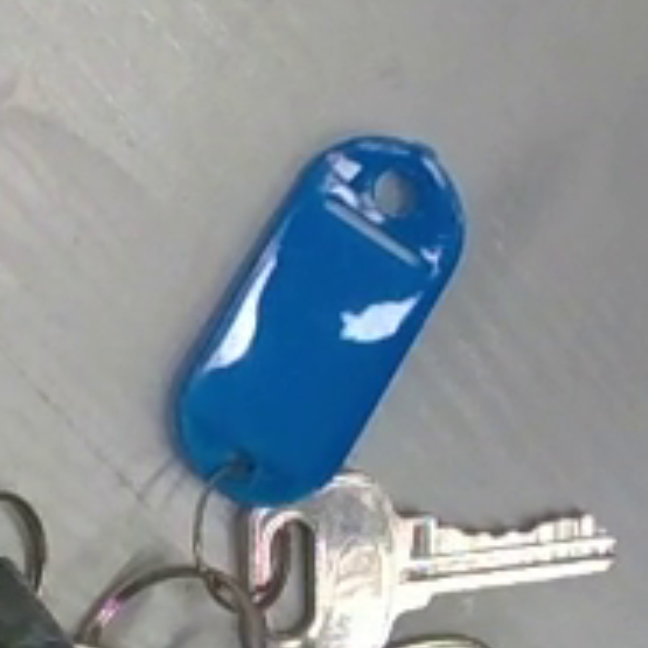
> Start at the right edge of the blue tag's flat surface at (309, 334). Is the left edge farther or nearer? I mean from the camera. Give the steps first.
Normal (right, down, forward): [0.45, -0.02, -0.89]
Result: nearer
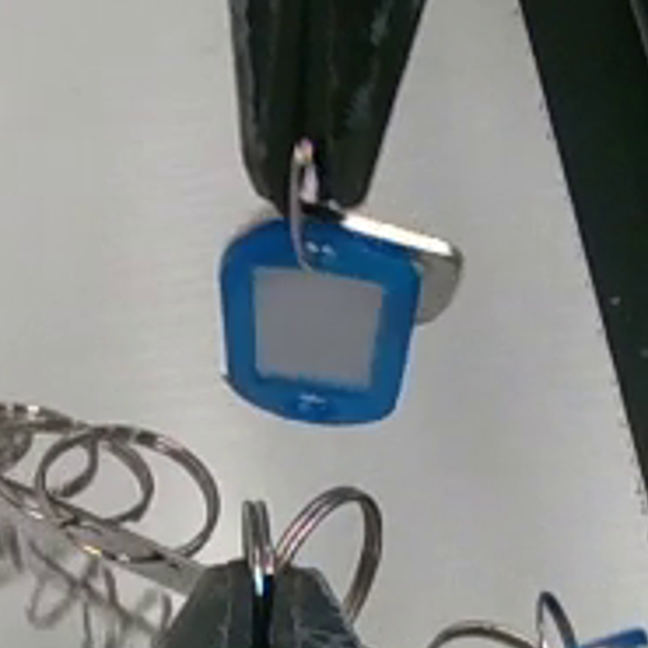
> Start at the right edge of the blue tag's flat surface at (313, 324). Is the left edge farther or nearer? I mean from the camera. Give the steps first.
Normal (right, down, forward): [-0.10, 0.70, -0.70]
Result: farther
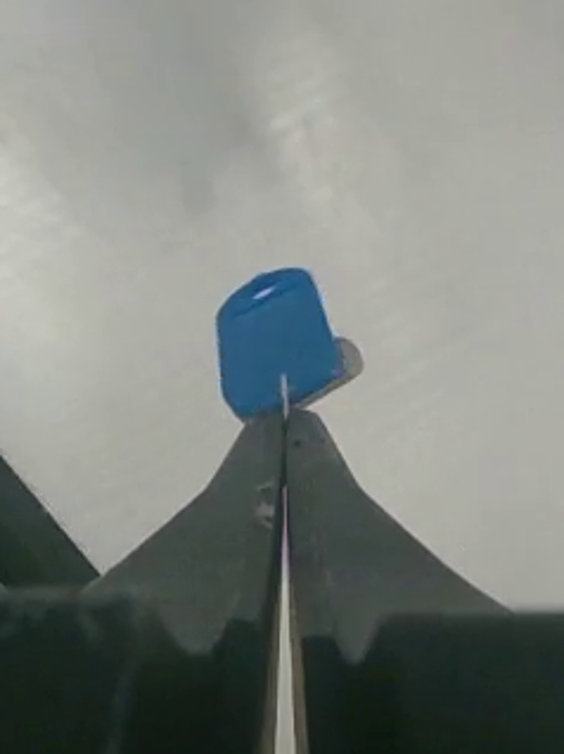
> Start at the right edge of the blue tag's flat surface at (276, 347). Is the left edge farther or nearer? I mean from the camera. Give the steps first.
Normal (right, down, forward): [-0.46, -0.34, -0.82]
Result: farther
